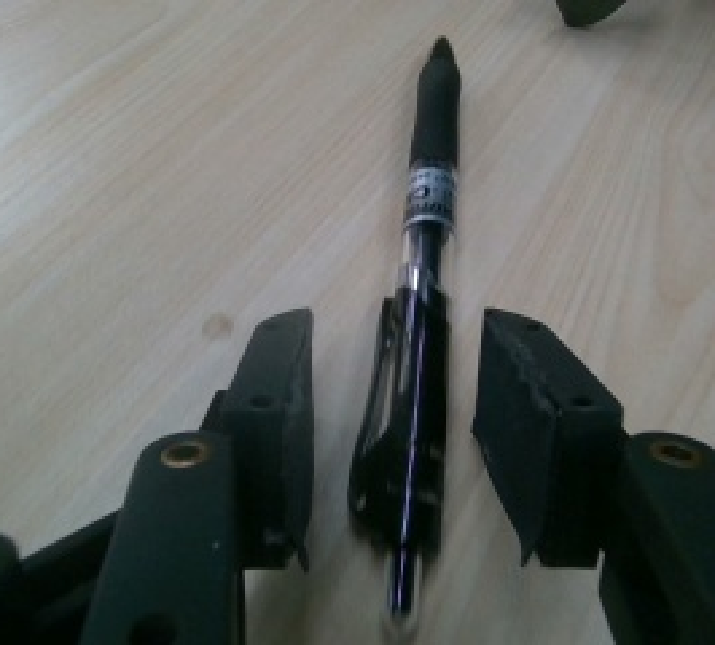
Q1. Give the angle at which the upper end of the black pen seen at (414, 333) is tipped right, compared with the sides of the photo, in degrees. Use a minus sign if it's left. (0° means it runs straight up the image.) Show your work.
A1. Ends: upper (445, 39); lower (381, 630)
Result: 6

